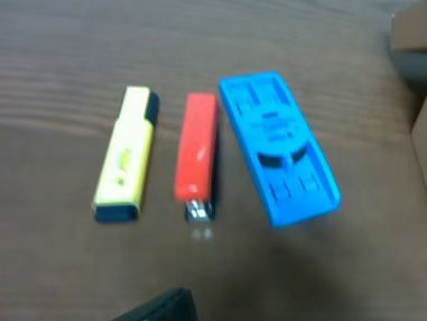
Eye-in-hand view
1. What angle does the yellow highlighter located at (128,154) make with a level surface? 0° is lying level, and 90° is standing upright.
0°
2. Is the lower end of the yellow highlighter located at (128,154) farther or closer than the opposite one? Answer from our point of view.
closer
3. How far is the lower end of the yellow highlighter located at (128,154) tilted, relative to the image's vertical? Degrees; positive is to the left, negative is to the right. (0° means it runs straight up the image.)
14
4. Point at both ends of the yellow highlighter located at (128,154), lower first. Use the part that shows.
(112,223) and (145,87)
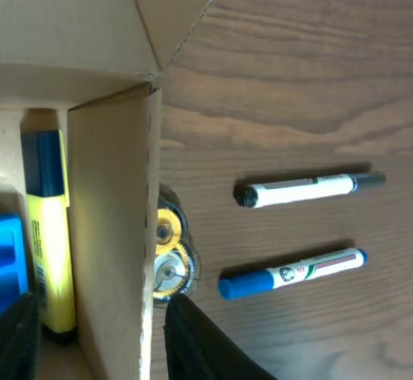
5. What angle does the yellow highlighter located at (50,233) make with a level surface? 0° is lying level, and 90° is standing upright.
2°
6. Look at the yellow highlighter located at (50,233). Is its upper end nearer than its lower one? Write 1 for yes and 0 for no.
1
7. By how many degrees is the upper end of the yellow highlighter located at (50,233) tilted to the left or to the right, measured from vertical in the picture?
4° to the left
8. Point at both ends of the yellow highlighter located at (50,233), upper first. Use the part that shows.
(43,132) and (58,341)
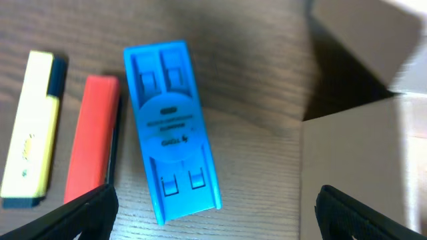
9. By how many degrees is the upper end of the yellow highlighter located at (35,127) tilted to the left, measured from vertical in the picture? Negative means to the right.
-9
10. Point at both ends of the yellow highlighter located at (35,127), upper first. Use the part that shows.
(47,52) and (22,208)
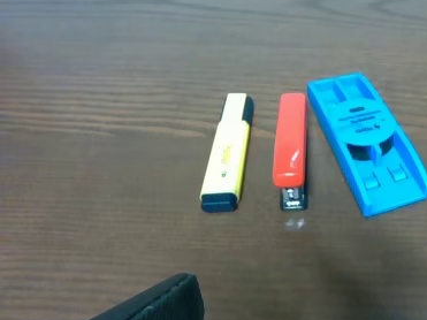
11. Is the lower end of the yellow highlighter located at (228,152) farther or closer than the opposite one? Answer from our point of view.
closer
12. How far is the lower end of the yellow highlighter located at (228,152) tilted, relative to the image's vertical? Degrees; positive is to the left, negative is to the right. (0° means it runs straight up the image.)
11
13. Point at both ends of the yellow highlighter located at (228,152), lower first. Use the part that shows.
(216,213) and (239,92)
